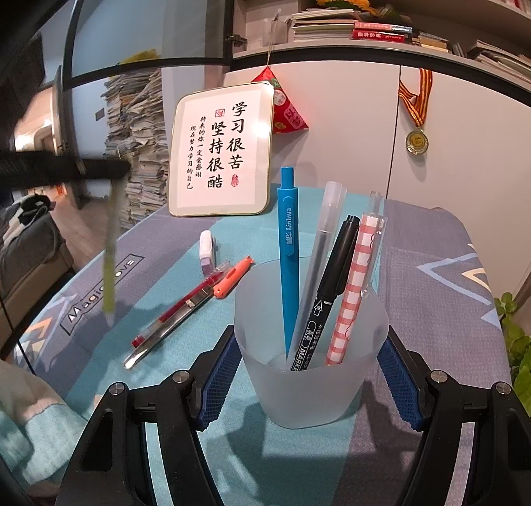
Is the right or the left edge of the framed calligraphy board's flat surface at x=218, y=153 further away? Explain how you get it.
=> Normal (right, down, forward): x=-0.21, y=0.17, z=-0.96
Result: Left
